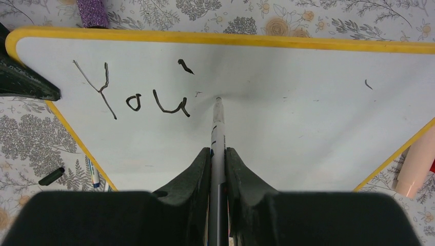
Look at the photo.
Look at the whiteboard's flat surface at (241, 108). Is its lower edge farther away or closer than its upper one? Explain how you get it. Normal (right, down, forward): [-0.04, 0.75, -0.66]
Result: farther away
